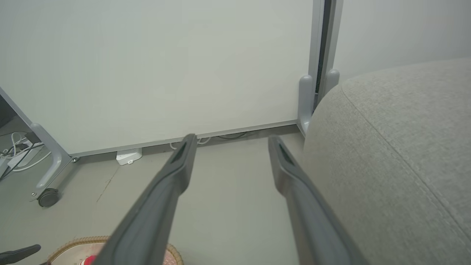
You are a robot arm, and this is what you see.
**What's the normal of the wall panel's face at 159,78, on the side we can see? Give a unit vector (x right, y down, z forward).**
[0.05, 0.62, -0.78]

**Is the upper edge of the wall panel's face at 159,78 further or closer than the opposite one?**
closer

